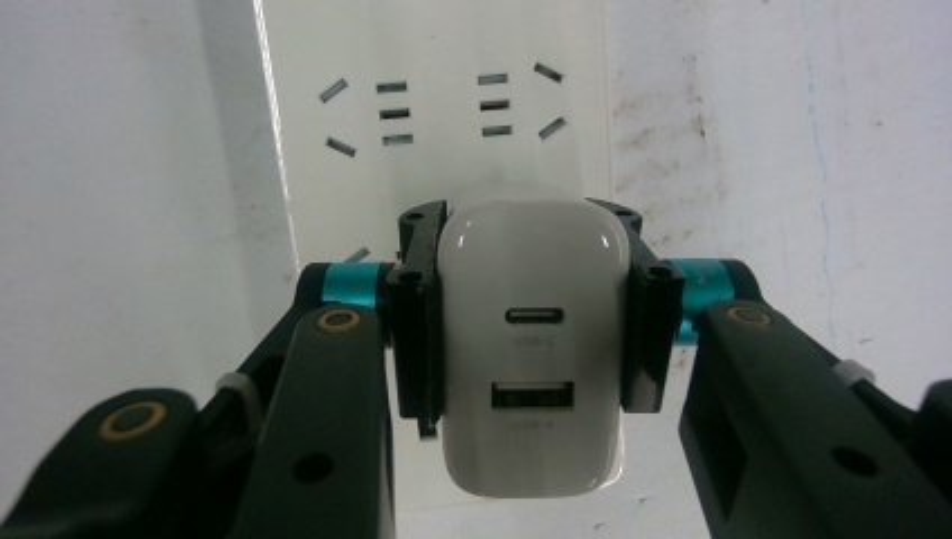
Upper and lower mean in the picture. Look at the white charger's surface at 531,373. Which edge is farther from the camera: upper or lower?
lower

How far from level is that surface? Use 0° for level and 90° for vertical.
7 deg

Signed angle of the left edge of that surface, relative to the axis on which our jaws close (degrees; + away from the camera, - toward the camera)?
1

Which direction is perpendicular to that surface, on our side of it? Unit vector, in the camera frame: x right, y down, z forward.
(-0.01, 0.26, -0.96)

